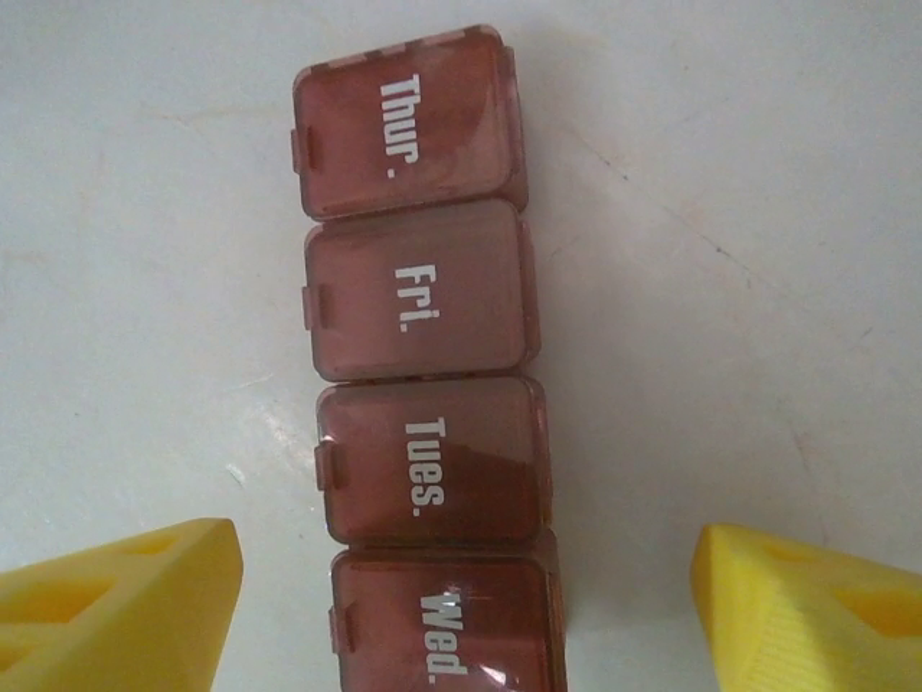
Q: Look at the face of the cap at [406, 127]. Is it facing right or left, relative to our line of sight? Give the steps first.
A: Normal (right, down, forward): [-0.26, 0.05, -0.96]
Result: left
